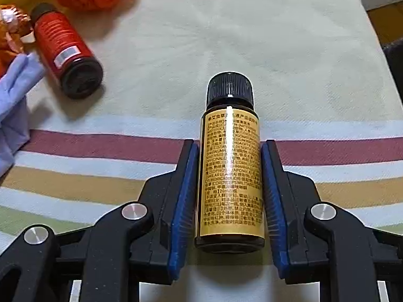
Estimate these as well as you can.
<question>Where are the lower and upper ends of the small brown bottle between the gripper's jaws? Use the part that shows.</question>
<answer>(230, 253) and (230, 72)</answer>
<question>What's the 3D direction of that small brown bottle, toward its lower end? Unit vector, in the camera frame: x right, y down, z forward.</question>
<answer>x=-0.05, y=0.88, z=-0.48</answer>
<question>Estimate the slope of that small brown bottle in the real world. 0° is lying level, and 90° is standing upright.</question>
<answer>2 degrees</answer>
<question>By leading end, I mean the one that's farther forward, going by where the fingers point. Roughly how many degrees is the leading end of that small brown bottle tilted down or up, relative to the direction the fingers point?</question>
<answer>32 degrees up</answer>
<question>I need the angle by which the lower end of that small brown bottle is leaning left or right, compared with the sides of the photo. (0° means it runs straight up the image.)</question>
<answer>0 degrees</answer>
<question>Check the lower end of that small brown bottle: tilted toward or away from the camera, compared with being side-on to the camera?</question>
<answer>toward the camera</answer>
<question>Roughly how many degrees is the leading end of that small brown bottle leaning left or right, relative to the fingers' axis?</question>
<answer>0 degrees</answer>
